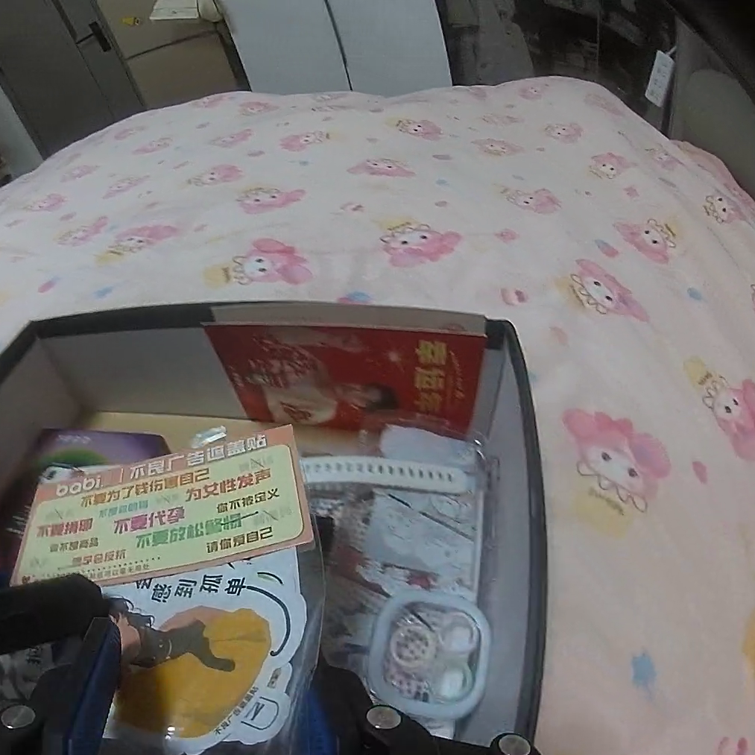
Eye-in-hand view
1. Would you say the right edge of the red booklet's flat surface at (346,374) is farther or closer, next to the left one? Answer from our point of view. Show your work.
Normal (right, down, forward): (-0.12, 0.74, -0.66)
Result: Closer
